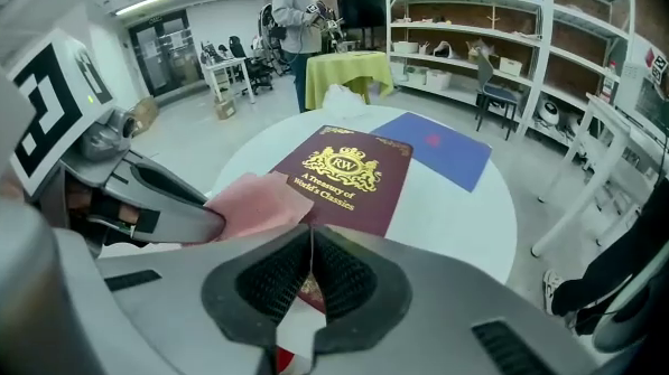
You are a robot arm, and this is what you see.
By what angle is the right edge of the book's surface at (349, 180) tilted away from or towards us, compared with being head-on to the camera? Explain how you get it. Normal (right, down, forward): [-0.05, -0.64, -0.76]
Result: 0°.
